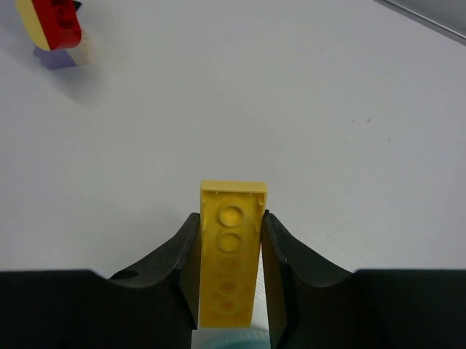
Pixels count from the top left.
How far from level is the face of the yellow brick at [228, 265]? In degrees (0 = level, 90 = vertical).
43°
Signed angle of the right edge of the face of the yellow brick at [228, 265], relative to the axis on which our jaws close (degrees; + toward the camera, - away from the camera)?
-3
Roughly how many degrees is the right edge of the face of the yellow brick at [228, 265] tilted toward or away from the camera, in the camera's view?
Away by 2°
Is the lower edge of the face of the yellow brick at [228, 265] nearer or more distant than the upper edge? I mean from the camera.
More distant
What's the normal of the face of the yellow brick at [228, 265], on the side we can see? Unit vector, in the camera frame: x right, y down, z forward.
[0.04, 0.38, -0.92]
